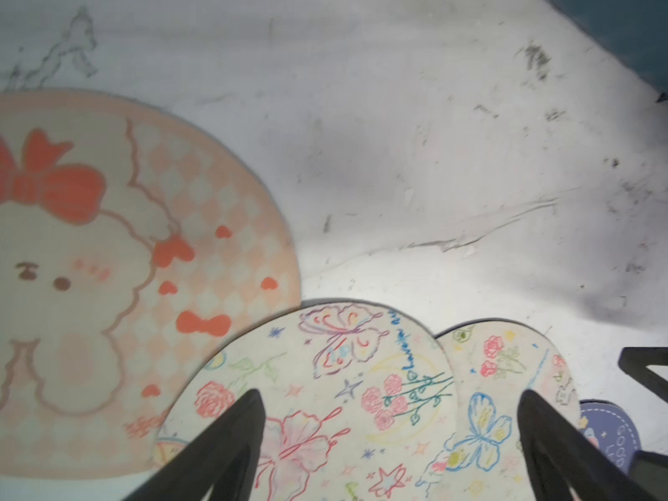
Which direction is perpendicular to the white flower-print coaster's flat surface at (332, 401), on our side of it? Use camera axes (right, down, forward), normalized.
(0.08, 0.14, -0.99)
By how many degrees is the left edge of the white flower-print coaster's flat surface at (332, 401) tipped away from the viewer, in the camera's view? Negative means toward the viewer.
-7
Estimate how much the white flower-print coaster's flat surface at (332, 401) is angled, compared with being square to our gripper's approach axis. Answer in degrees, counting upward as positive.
19
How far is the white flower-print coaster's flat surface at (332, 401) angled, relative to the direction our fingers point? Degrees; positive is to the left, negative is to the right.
-18
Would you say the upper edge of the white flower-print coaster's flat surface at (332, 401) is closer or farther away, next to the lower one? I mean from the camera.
closer
